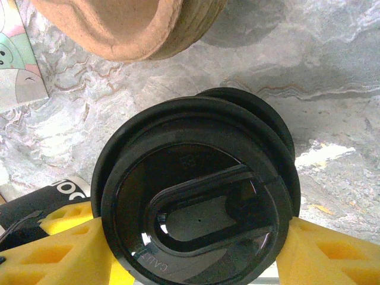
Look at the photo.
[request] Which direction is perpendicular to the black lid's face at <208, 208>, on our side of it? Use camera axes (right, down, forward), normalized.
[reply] (-0.11, 0.21, -0.97)
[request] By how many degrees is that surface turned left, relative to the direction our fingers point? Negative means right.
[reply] 6
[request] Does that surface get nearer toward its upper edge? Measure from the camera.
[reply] yes
